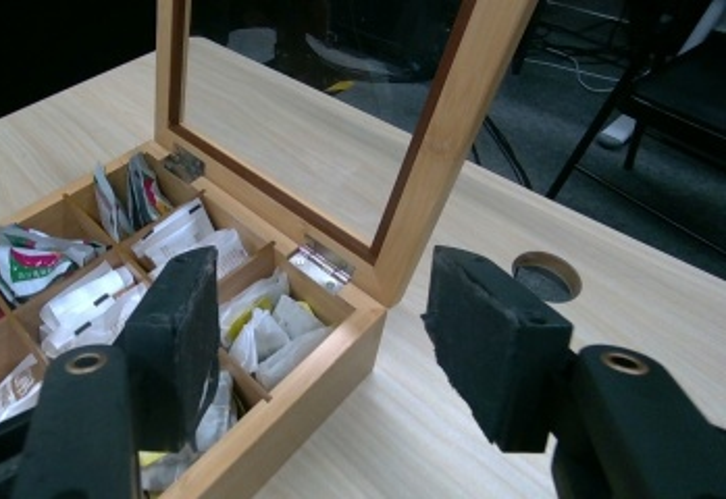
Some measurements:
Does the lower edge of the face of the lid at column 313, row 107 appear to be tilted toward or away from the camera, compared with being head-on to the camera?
Away
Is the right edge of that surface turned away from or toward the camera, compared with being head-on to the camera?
Toward
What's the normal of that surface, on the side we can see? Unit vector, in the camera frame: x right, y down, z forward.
x=-0.58, y=0.33, z=-0.75
